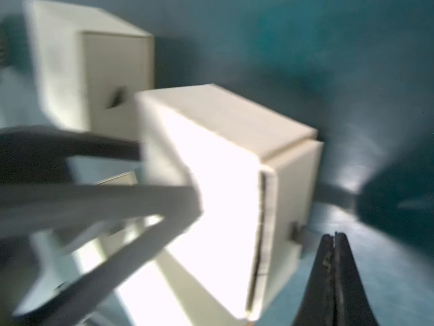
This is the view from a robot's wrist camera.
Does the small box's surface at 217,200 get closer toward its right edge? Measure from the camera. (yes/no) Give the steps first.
Normal (right, down, forward): x=-0.79, y=0.29, z=-0.54
Result: yes
